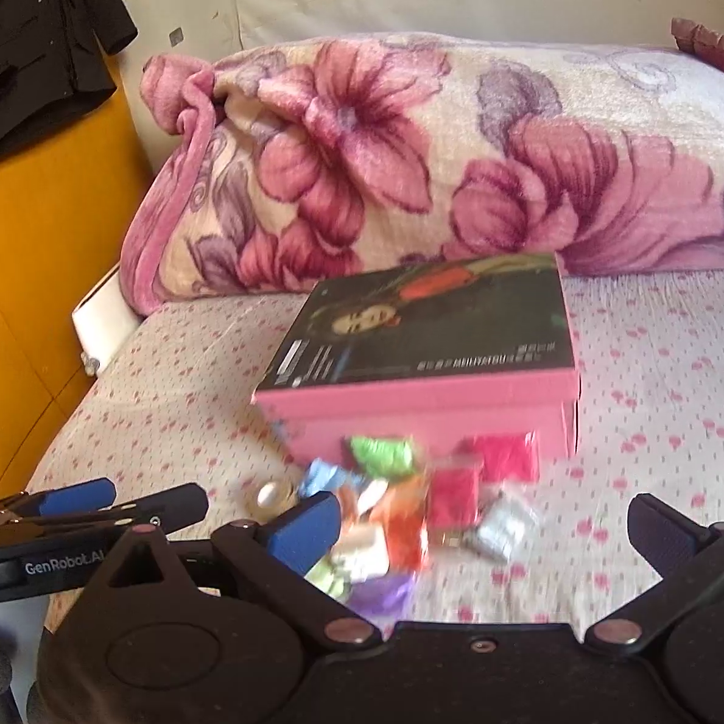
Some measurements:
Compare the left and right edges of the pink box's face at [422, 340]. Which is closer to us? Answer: The right edge.
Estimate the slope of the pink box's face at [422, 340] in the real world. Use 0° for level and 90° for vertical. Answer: 1 deg.
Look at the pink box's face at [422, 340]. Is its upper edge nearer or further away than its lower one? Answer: Further away.
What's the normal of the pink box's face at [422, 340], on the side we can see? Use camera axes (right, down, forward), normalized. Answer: x=-0.31, y=-0.76, z=-0.57
